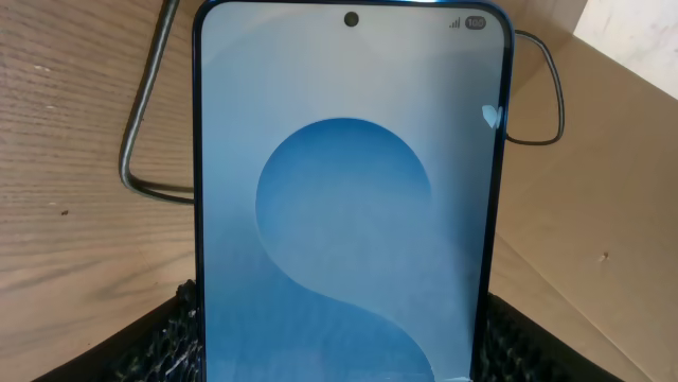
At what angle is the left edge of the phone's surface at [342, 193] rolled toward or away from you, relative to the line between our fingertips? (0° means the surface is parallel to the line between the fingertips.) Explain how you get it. Normal (right, down, forward): x=-0.03, y=0.14, z=-0.99
Line between the fingertips: x=1.00, y=0.01, z=-0.01
Result: 1° away from me
